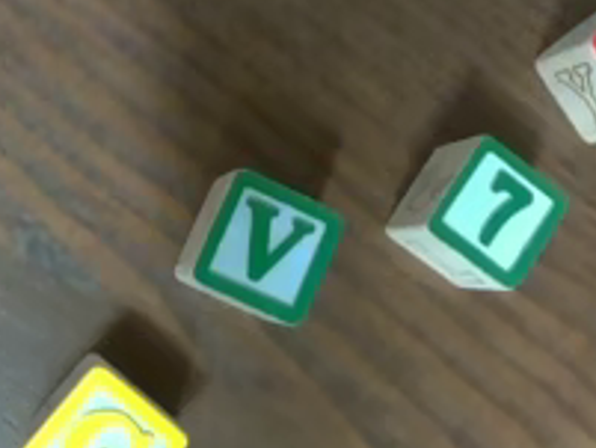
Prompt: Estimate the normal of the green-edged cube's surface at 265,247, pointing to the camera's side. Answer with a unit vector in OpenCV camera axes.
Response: (0.26, -0.05, -0.96)

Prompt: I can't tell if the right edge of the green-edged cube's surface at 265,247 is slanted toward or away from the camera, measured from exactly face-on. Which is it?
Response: away

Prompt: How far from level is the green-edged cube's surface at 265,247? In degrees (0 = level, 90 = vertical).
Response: 1°

